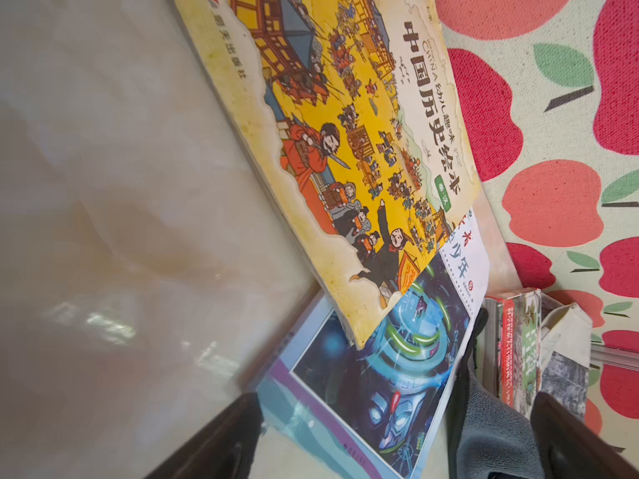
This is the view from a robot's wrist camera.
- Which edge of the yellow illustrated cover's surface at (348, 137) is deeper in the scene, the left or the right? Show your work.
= Normal (right, down, forward): [0.56, -0.08, -0.82]
Result: Right
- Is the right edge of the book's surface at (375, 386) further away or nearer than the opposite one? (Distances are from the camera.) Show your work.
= Normal (right, down, forward): [0.60, -0.01, -0.80]
Result: Further away
